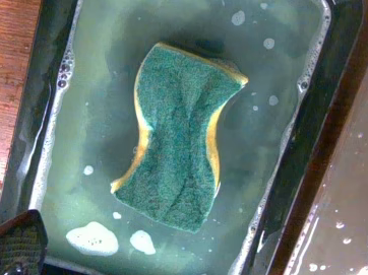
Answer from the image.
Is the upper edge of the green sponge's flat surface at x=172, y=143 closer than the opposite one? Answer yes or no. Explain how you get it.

Normal (right, down, forward): x=-0.07, y=0.21, z=-0.98
Result: Yes

